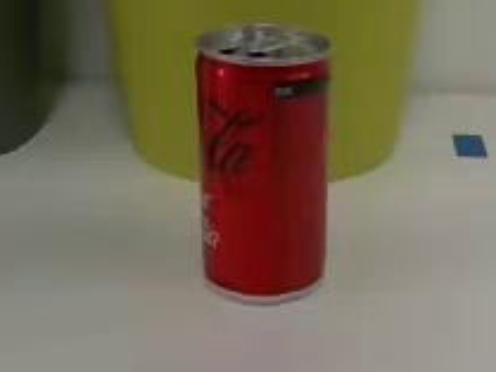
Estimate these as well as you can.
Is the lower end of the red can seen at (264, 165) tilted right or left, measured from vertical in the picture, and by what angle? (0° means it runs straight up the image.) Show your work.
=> Ends: lower (273, 301); upper (255, 24)
Result: 4 deg right
